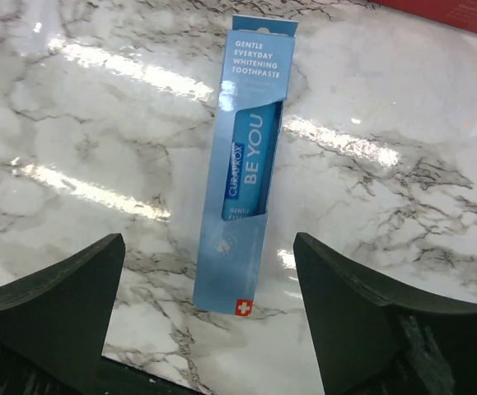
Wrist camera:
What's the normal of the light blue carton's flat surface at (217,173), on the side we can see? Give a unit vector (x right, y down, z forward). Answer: x=0.02, y=0.13, z=-0.99
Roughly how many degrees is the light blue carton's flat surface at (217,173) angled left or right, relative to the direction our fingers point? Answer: Left by 3°
